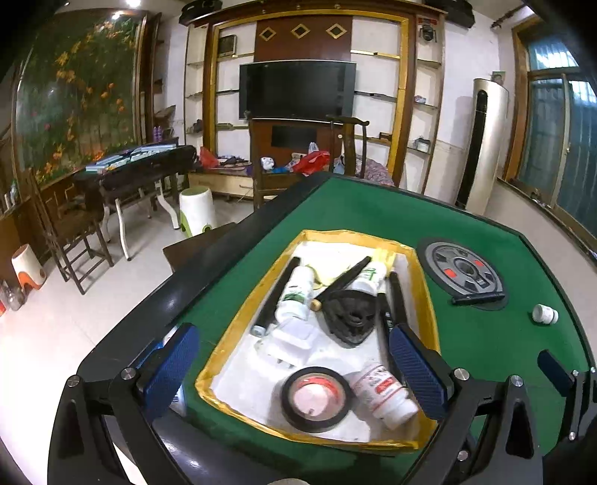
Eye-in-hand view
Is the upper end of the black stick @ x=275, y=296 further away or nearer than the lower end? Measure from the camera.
further away
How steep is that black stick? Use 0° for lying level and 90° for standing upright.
2 degrees
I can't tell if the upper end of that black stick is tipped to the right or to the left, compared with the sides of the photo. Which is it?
to the right
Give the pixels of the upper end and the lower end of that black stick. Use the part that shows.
x=295, y=256 and x=255, y=336
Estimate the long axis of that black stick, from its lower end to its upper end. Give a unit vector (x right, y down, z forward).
x=0.28, y=-0.51, z=0.81
